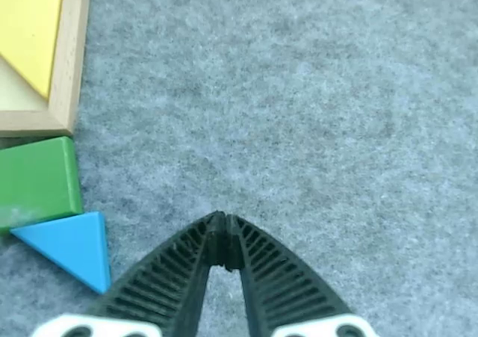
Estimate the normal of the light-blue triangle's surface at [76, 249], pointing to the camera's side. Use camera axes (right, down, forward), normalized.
x=0.06, y=-0.24, z=-0.97
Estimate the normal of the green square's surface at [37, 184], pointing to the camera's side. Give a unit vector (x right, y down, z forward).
x=0.03, y=-0.26, z=-0.97
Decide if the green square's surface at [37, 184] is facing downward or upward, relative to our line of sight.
Up
